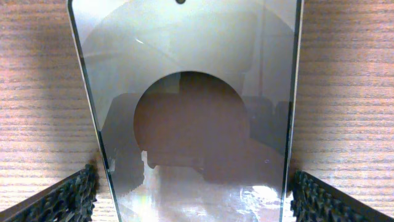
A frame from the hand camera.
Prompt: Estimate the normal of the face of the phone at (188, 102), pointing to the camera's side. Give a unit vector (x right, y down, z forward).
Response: [-0.06, 0.31, -0.95]

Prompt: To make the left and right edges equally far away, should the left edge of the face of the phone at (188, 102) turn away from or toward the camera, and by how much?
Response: Turn it toward the camera by 6°.

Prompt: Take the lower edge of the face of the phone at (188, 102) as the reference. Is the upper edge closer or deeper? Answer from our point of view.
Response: Closer.

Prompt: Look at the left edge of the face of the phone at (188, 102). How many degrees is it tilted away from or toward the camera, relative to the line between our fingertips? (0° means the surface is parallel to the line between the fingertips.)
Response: Away by 3°.

